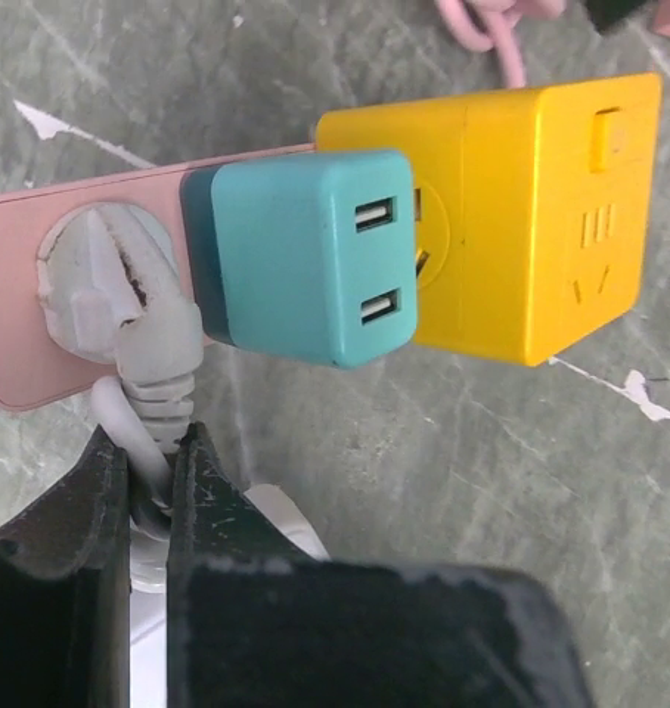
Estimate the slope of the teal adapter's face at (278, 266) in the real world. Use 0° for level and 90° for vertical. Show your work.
Normal (right, down, forward): [-0.56, 0.28, -0.78]
Up: [0.25, 0.12, -0.96]
Result: 50°
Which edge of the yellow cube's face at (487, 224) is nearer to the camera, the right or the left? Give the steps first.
Normal (right, down, forward): [-0.60, 0.29, -0.75]
Result: The right edge
